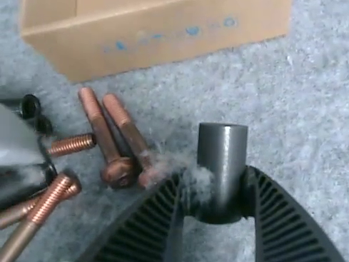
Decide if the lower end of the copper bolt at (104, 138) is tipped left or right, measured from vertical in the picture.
Right.
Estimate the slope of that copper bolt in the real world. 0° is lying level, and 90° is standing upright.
7 degrees.
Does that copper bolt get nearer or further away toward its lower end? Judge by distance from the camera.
Nearer.
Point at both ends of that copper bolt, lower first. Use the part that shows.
(125, 187) and (83, 87)
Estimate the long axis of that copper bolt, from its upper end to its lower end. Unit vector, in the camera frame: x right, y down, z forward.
(0.41, 0.71, -0.57)
